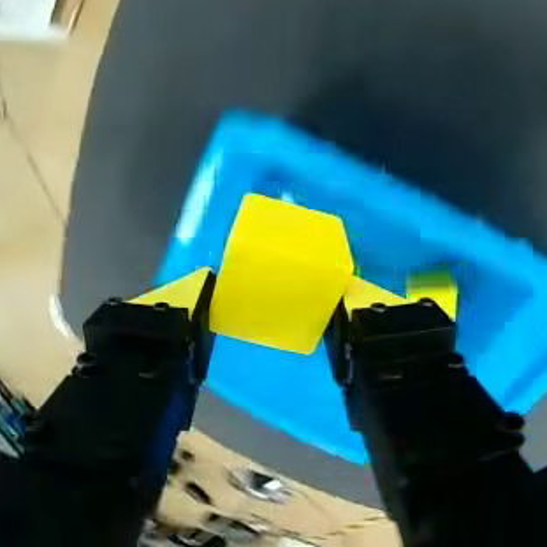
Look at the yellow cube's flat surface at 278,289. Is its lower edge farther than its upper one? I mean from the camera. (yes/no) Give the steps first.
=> Normal (right, down, forward): [-0.10, 0.46, -0.88]
Result: Yes.
